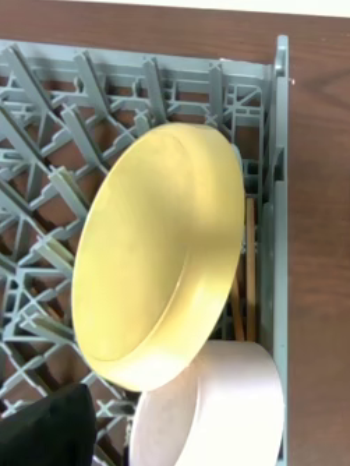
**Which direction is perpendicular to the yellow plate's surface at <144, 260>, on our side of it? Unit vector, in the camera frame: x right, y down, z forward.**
x=-0.81, y=-0.27, z=-0.52

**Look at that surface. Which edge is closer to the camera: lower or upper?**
Lower.

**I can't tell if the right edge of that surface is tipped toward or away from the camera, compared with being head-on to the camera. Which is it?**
Toward.

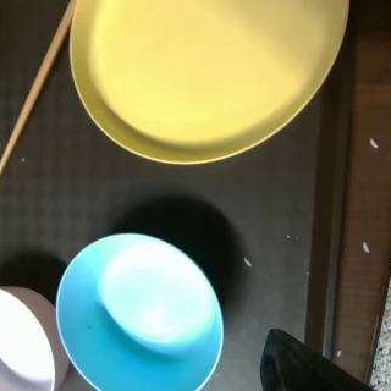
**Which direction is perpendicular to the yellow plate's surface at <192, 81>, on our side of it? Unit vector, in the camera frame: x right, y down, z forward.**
x=-0.20, y=0.01, z=-0.98

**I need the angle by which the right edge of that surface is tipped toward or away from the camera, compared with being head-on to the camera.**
13° toward.

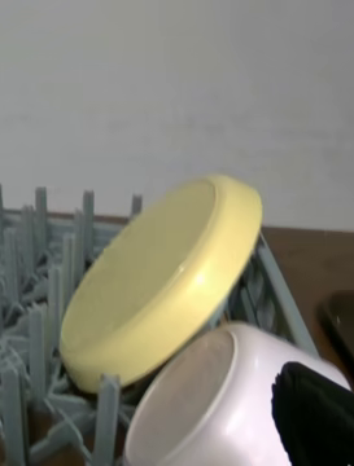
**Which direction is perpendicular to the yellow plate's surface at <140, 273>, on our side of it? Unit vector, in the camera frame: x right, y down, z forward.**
x=-0.67, y=-0.65, z=-0.36

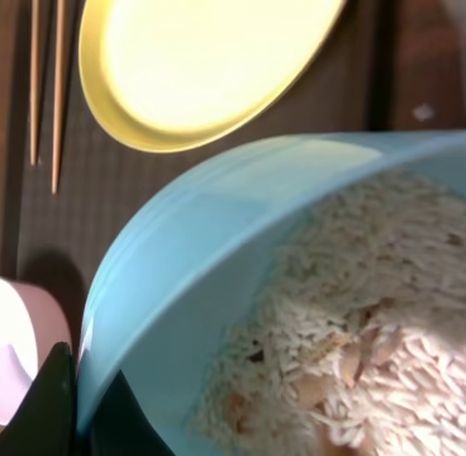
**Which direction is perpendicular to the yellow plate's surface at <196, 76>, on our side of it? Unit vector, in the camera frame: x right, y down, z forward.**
x=-0.46, y=-0.02, z=-0.89

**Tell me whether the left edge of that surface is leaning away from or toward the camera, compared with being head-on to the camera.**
Away.

